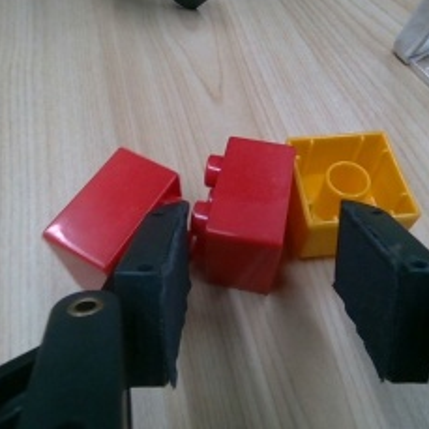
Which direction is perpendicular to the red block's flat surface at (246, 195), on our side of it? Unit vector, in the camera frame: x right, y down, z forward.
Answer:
[-0.01, -0.55, -0.84]
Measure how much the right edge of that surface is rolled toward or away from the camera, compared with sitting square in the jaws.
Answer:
Away by 1°
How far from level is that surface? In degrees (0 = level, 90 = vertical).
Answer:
2°
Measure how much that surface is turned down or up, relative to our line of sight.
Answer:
Up by 36°
